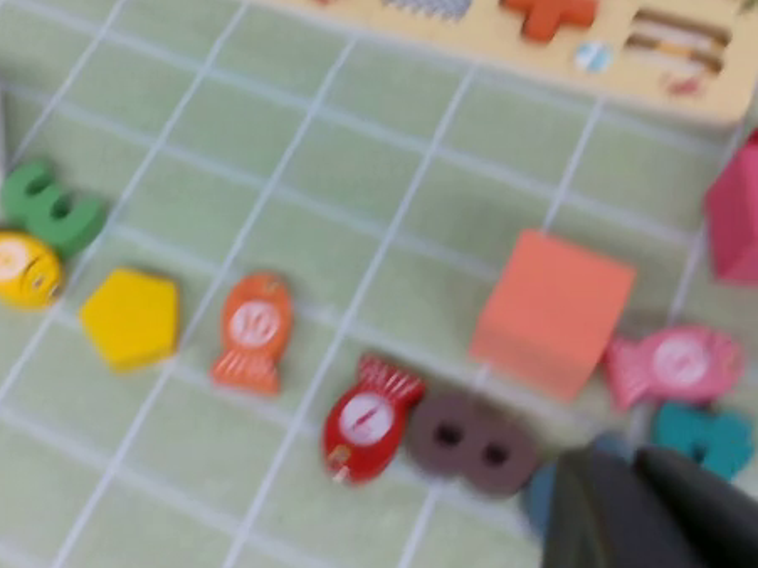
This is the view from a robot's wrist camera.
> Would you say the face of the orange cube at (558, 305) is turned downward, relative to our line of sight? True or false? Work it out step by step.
Normal (right, down, forward): x=0.08, y=-0.43, z=-0.90
Result: False
